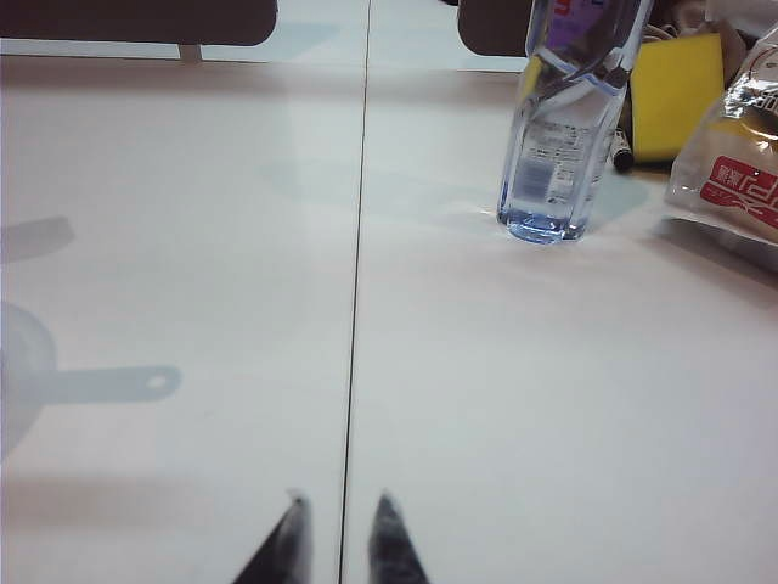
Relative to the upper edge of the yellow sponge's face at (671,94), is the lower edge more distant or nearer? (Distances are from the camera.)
Nearer.
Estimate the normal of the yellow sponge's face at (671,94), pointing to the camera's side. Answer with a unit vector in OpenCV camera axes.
x=-0.26, y=-0.08, z=-0.96
